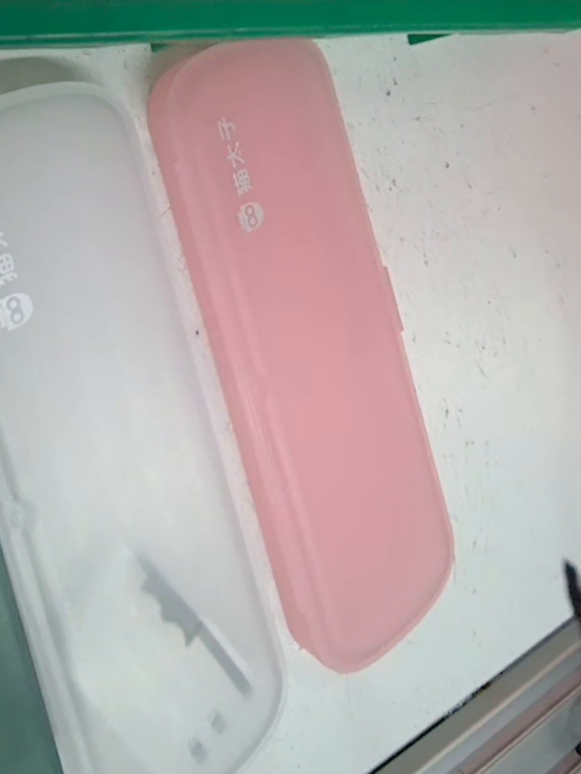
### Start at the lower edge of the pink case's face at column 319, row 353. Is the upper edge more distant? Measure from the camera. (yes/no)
No

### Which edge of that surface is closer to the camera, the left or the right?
Left

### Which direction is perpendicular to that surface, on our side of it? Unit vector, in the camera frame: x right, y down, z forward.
x=0.58, y=0.17, z=-0.80

